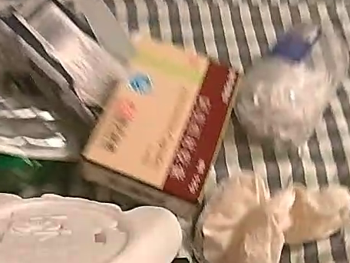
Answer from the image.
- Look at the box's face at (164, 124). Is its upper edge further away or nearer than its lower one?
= further away
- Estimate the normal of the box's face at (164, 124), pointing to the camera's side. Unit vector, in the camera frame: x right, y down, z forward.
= x=0.14, y=-0.49, z=-0.86
